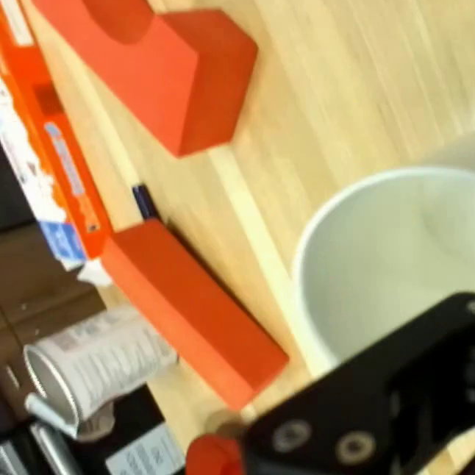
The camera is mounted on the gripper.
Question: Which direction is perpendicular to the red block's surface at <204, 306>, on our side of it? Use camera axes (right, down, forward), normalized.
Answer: (0.23, -0.58, -0.78)

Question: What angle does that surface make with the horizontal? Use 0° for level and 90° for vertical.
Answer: 88 degrees.

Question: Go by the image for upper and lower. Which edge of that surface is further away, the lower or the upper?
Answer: Upper.

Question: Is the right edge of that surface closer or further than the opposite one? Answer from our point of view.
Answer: Further.

